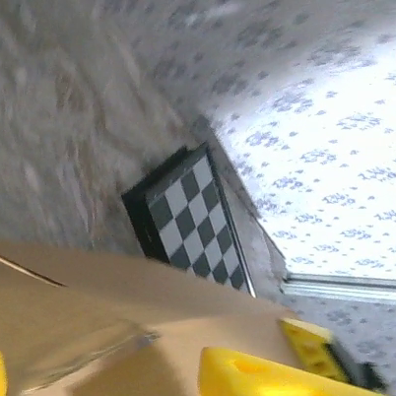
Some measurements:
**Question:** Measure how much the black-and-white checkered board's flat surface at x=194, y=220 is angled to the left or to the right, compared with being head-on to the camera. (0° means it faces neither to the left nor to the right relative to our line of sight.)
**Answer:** right by 57°

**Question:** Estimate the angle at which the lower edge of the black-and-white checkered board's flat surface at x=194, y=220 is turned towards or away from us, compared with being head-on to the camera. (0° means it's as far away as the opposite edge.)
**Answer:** towards by 3°

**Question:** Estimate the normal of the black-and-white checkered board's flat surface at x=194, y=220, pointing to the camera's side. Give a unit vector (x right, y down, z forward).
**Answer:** (0.84, -0.06, -0.54)

